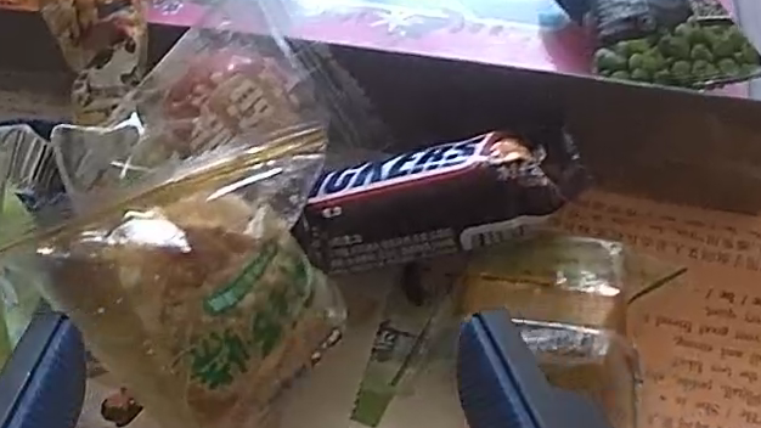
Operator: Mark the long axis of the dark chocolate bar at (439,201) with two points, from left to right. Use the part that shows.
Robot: (297,230) and (580,170)
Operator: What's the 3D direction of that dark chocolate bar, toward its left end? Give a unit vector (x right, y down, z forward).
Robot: (-0.96, 0.19, 0.21)
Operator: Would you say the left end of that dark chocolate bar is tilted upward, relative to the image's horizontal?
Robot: No.
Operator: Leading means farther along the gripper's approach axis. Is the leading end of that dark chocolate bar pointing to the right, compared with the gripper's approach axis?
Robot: No.
